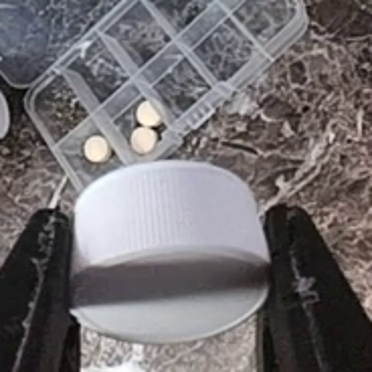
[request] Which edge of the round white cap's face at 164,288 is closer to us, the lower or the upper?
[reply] upper
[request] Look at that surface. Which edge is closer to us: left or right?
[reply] left
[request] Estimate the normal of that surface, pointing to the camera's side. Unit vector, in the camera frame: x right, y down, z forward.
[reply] x=0.11, y=0.77, z=-0.63
